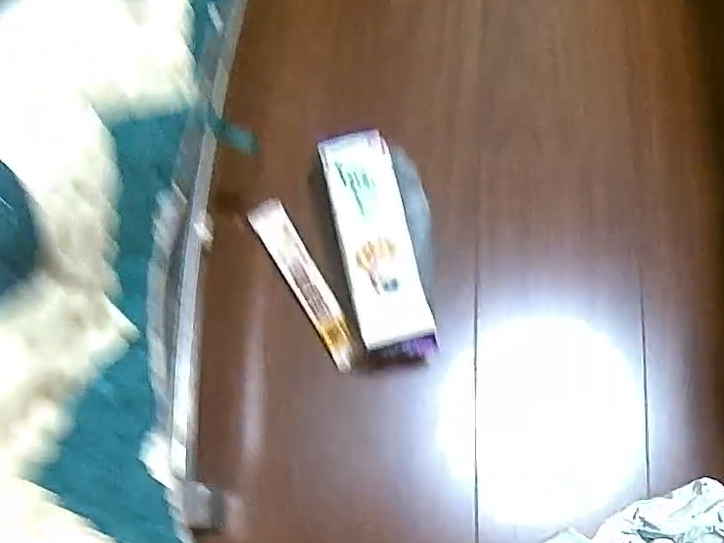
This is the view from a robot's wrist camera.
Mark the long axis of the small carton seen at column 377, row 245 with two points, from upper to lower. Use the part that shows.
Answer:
column 352, row 133 and column 405, row 359
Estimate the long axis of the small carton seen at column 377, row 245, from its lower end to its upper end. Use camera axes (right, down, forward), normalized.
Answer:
(-0.23, -0.92, 0.31)
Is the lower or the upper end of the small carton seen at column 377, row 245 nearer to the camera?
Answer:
The lower end
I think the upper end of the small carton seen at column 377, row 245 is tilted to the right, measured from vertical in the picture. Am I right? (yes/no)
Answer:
No
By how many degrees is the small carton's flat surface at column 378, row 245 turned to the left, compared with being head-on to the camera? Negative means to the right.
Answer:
2
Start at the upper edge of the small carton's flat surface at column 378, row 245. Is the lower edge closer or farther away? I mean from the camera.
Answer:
Closer
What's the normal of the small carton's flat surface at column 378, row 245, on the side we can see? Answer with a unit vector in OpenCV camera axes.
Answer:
(-0.05, -0.31, -0.95)
